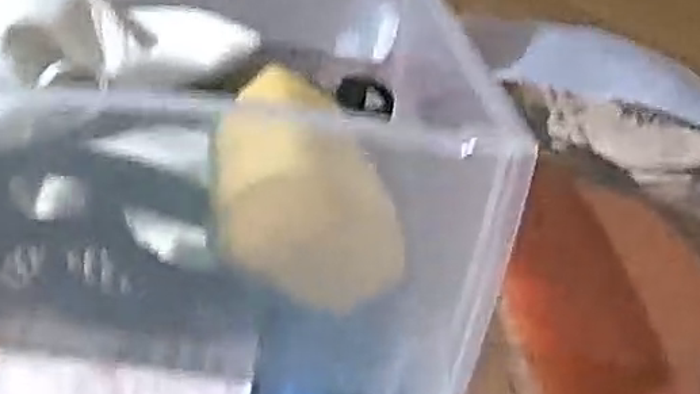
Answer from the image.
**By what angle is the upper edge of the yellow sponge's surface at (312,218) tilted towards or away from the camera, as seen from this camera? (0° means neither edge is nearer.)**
towards the camera by 31°

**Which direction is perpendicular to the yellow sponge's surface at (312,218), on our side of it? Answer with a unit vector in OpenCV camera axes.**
x=0.01, y=0.50, z=-0.87

